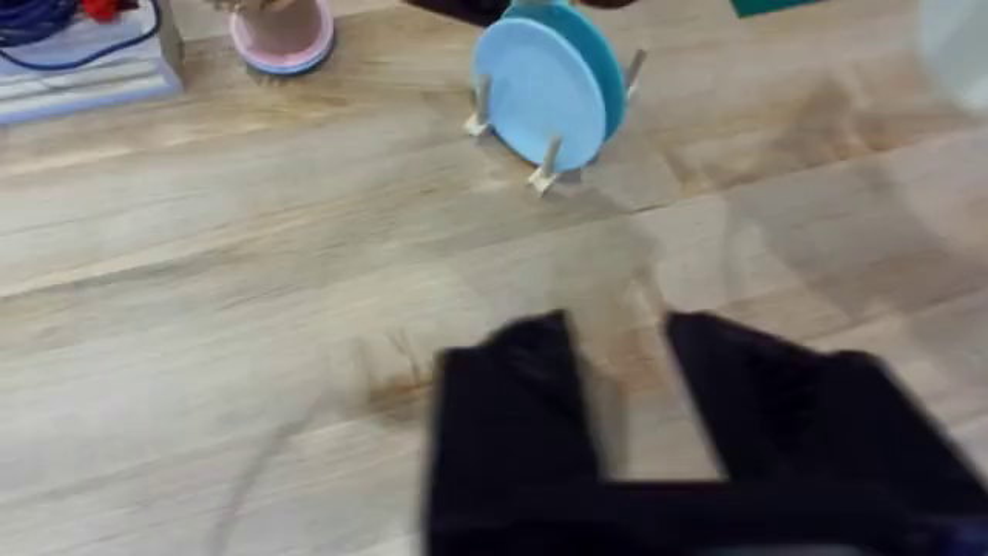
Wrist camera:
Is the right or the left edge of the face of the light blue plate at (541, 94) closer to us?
The right edge.
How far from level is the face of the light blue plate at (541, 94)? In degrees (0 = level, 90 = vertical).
79 degrees.
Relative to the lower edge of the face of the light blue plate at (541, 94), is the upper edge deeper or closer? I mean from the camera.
Closer.
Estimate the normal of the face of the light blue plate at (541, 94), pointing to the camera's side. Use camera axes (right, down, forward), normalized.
(-0.63, 0.64, -0.44)
